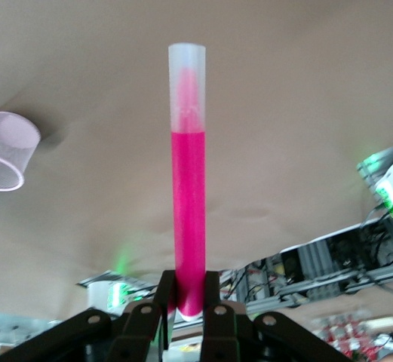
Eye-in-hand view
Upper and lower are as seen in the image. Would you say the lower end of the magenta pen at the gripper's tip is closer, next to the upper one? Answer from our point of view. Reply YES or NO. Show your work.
Ends: lower <192, 321>; upper <184, 43>
Axis, upper to lower (right, down, forward): [0.02, 0.96, 0.28]
Result: NO

